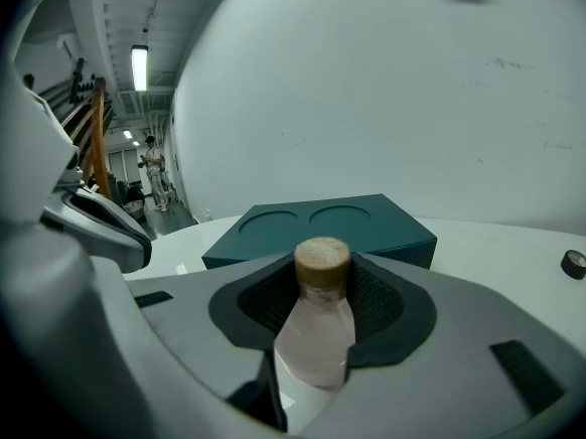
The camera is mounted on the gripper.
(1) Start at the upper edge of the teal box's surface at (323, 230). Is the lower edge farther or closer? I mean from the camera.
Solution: closer
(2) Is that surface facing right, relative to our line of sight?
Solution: no
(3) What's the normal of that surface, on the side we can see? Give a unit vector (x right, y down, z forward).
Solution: x=-0.15, y=-0.89, z=-0.43
